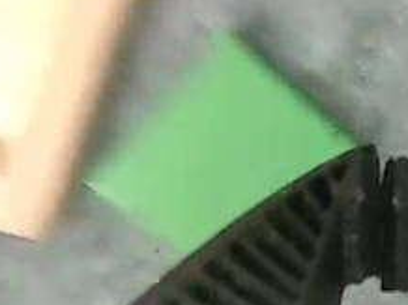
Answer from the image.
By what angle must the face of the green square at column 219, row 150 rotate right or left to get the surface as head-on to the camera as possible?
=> Turn it right by 10 degrees.
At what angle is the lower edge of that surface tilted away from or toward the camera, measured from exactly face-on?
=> Away from the camera by 12 degrees.
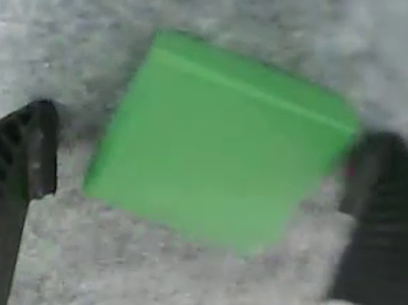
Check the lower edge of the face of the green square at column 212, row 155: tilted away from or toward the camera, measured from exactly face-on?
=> Away from the camera.
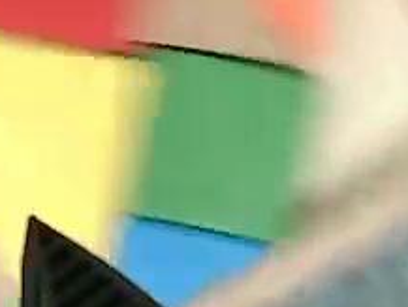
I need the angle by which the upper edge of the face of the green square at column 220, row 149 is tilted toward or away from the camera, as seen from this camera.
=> Toward the camera by 20 degrees.
